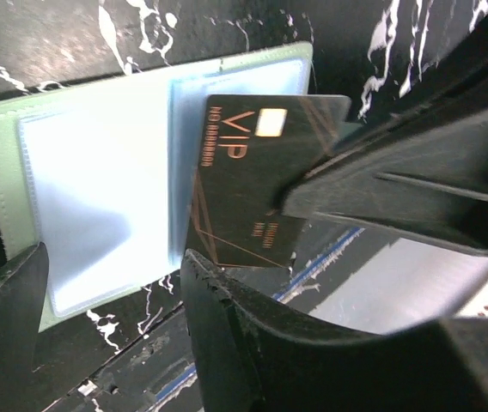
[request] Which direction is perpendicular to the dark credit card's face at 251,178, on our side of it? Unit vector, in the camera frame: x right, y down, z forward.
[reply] (0.24, 0.54, -0.81)
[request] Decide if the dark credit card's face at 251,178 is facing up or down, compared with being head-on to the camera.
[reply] Down.
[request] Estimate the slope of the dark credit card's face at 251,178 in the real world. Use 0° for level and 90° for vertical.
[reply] 30°.
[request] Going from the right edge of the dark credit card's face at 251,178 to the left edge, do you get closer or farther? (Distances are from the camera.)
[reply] Closer.
